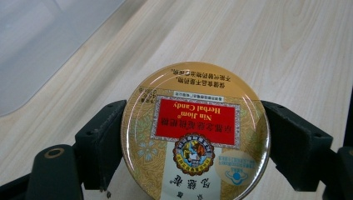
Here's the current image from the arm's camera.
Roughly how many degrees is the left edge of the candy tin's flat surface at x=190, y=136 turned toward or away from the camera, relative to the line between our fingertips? 2 degrees toward
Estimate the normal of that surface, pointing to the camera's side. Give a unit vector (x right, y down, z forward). [0.03, -0.31, -0.95]
